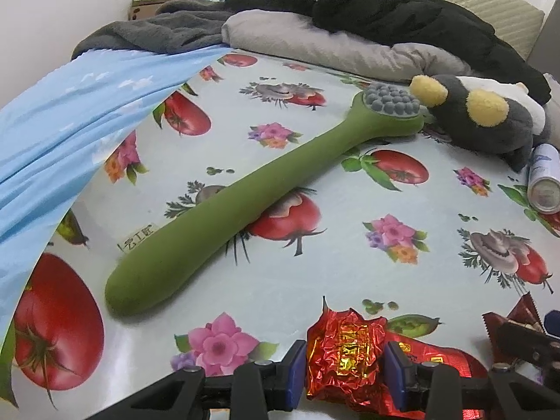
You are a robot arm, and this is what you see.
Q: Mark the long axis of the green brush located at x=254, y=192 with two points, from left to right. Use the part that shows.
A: x=112, y=313 and x=414, y=94
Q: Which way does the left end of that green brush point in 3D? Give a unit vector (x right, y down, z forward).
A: x=-0.58, y=0.49, z=-0.65
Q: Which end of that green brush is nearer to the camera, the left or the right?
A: left
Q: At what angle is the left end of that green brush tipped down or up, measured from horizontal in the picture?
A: down by 36 degrees
